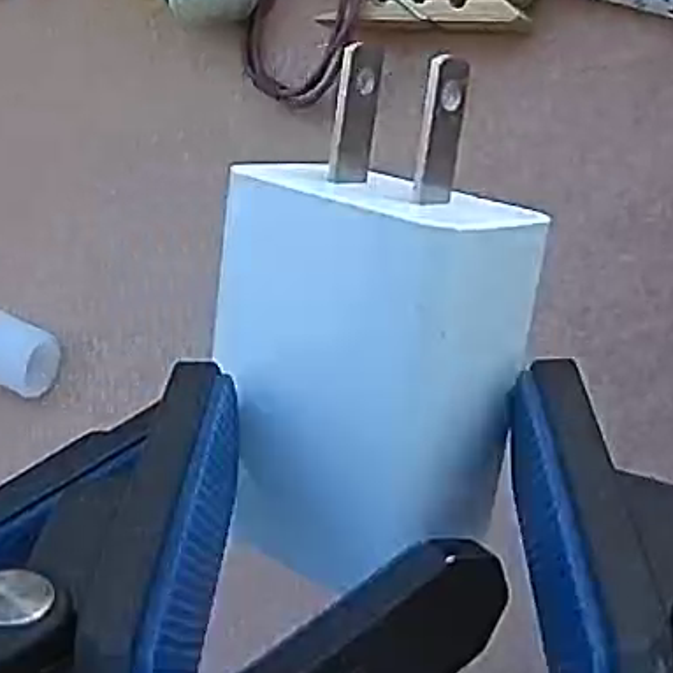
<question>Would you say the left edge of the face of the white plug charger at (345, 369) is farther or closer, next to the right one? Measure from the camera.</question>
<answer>Farther</answer>
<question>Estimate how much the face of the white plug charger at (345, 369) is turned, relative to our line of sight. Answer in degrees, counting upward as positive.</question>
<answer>-11</answer>
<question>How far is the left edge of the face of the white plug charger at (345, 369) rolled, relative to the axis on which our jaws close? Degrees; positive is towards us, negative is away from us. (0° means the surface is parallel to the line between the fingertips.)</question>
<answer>-37</answer>
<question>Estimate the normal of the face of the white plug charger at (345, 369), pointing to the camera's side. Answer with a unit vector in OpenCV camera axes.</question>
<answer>[-0.62, 0.13, -0.77]</answer>
